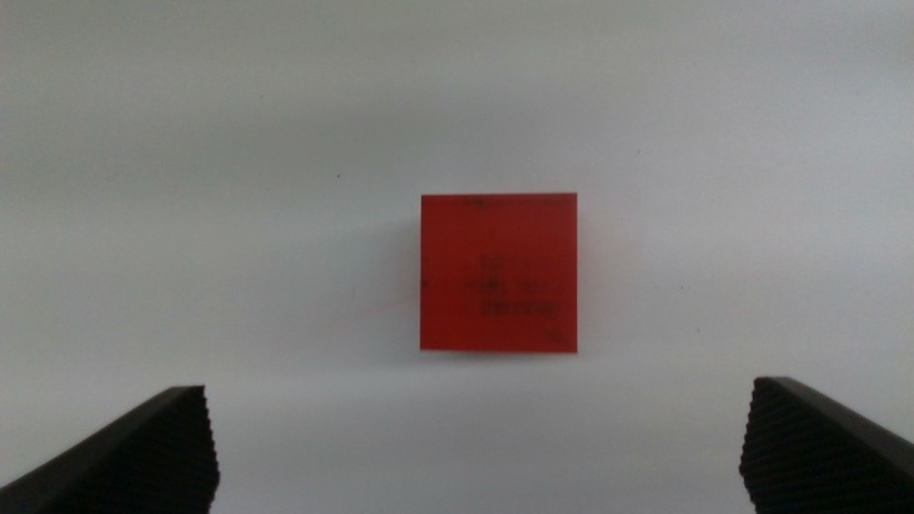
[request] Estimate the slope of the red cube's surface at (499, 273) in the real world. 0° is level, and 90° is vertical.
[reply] 2°
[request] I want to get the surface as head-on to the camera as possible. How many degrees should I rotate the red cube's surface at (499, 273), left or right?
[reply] turn it right by 1°
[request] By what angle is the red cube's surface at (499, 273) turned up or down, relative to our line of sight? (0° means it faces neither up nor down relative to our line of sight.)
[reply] down by 4°
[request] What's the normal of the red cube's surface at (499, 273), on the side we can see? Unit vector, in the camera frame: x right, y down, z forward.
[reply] x=-0.09, y=0.04, z=-1.00
